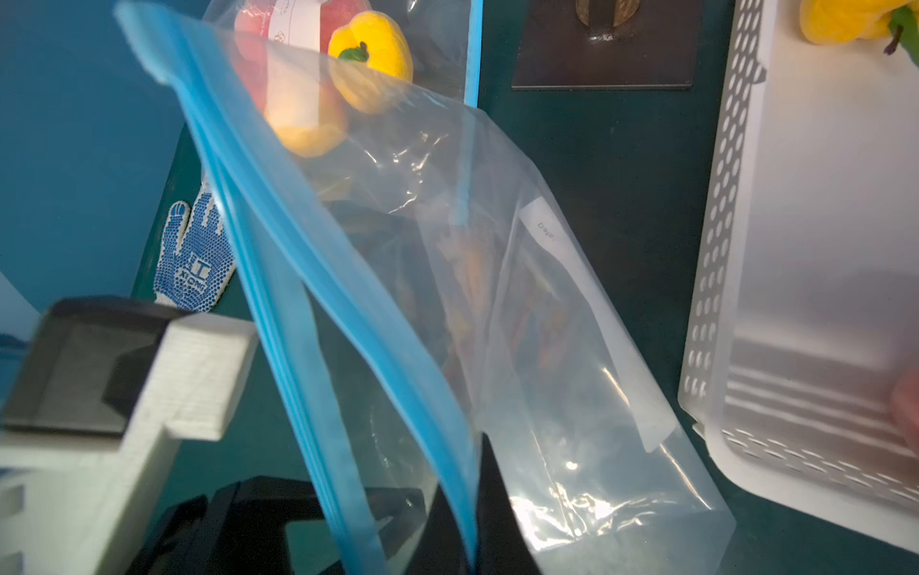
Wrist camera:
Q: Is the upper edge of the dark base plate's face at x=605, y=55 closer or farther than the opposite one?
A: Farther
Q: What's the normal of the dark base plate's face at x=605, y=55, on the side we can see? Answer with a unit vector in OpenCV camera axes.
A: (-0.32, -0.14, -0.94)
